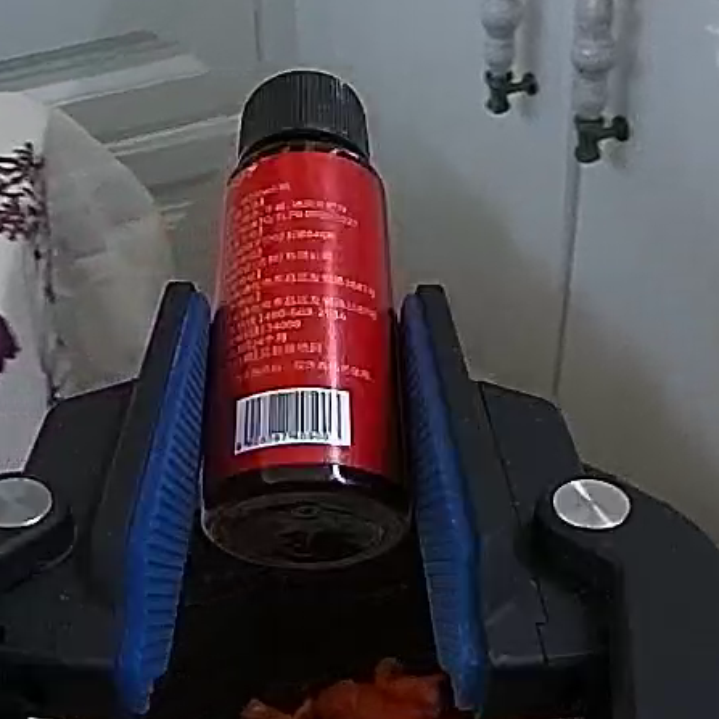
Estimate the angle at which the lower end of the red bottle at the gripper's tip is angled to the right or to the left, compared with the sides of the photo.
0 degrees
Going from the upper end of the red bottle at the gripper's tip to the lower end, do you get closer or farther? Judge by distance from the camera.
closer
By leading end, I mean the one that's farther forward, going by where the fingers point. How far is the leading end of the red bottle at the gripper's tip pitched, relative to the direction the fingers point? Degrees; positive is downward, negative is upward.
-27
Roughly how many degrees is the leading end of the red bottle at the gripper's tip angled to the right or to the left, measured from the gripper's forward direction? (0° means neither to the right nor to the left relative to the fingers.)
0 degrees
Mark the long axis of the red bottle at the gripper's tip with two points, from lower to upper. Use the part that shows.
column 309, row 567 and column 307, row 71
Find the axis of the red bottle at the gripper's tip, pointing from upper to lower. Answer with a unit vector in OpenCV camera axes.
(0.04, 0.86, -0.52)
